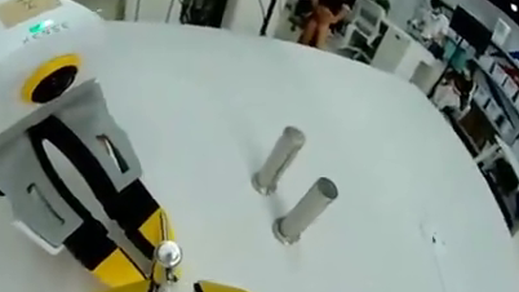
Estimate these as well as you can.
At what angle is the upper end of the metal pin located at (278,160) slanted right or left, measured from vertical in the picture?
33 degrees right

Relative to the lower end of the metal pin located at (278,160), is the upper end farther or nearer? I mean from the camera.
nearer

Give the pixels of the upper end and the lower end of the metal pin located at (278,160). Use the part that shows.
(298,129) and (257,191)

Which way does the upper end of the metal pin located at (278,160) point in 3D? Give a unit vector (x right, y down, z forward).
x=0.40, y=-0.69, z=-0.60

